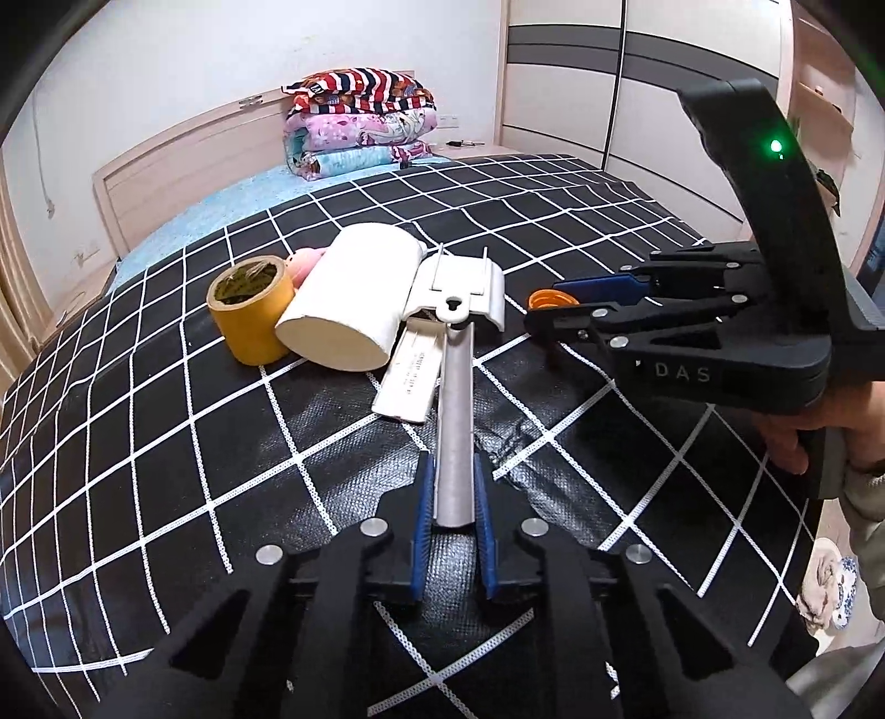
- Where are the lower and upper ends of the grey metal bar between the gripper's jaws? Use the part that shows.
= <452, 528> and <459, 324>
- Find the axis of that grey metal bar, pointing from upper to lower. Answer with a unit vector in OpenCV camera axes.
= x=-0.05, y=0.76, z=-0.65
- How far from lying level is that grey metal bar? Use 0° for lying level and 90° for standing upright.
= 1°.
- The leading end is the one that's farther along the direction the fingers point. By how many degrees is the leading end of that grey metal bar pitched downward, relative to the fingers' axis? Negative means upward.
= -37
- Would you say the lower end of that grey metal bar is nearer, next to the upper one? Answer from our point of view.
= Yes.
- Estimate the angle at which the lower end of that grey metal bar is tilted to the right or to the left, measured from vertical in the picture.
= 2° left.
